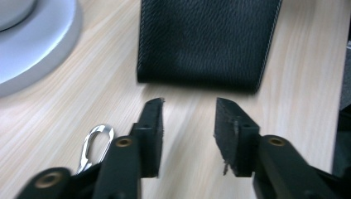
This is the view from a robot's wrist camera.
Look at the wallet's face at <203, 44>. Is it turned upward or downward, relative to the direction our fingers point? Upward
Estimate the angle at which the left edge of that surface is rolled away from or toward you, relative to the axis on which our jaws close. Away from me by 3 deg
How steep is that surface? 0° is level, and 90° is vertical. 28 deg
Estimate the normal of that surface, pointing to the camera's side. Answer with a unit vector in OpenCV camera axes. x=-0.05, y=0.09, z=-0.99
